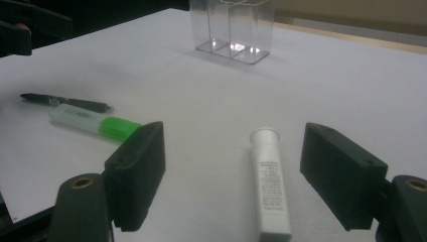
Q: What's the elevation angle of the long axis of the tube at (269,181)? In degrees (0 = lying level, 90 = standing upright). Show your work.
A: Ends: upper (262,128); lower (276,241)
Axis, lower to upper (right, down, forward): (0.08, -0.67, 0.74)
Up: (-0.05, -0.76, -0.65)
Result: 1°.
